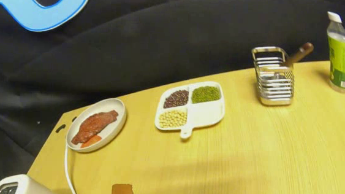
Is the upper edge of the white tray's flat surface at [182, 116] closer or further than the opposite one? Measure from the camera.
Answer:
Further
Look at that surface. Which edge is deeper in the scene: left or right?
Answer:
The left edge
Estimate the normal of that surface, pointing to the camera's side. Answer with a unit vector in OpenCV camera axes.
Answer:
x=-0.38, y=-0.77, z=-0.51
